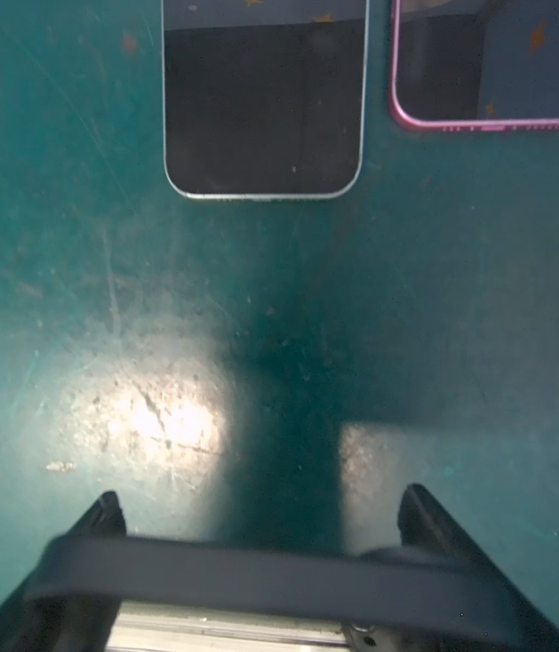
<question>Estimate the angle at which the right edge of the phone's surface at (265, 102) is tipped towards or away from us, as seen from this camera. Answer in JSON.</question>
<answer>{"direction": "towards", "degrees": 4}</answer>
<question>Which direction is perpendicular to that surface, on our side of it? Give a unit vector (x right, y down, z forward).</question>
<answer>x=-0.02, y=0.17, z=-0.99</answer>
